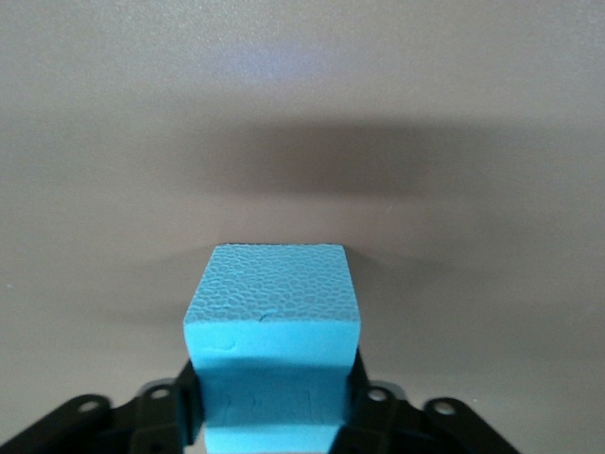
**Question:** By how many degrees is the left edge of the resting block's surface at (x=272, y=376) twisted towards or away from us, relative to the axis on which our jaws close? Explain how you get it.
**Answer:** Normal (right, down, forward): (0.02, 0.36, -0.93)
Line between the fingertips: (1.00, -0.01, 0.00)
Result: 1 degree towards us

